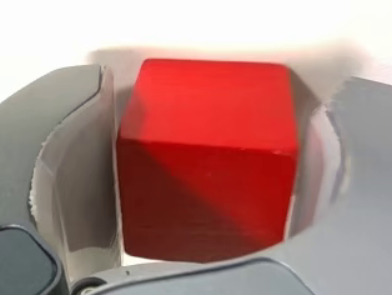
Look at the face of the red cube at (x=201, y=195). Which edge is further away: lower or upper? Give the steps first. Normal (right, down, forward): (-0.07, 0.54, -0.84)
Result: the lower edge
